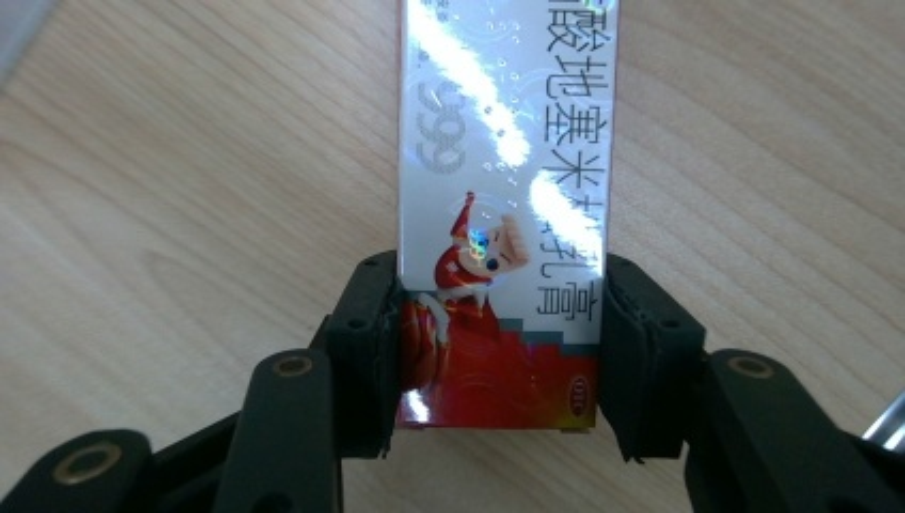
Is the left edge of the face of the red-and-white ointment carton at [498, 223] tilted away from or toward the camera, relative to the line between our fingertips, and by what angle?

away by 1°

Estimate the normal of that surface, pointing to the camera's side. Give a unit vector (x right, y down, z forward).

x=0.00, y=0.10, z=-0.99

